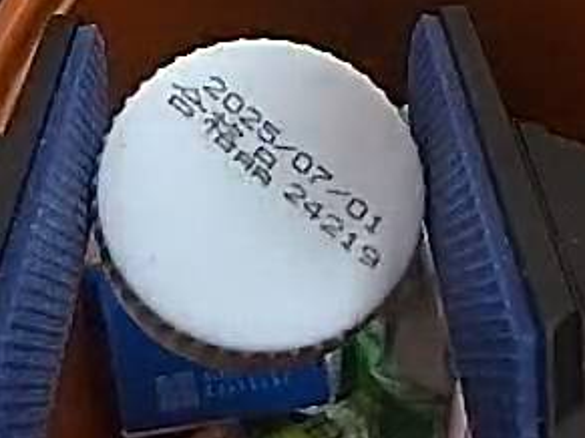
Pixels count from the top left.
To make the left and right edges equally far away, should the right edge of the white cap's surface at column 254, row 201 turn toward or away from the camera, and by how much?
Turn it toward the camera by 1 deg
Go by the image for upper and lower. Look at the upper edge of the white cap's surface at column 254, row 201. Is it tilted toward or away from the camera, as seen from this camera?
Away
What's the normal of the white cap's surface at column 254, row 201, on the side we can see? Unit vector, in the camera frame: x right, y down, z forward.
(0.05, -0.21, -0.98)
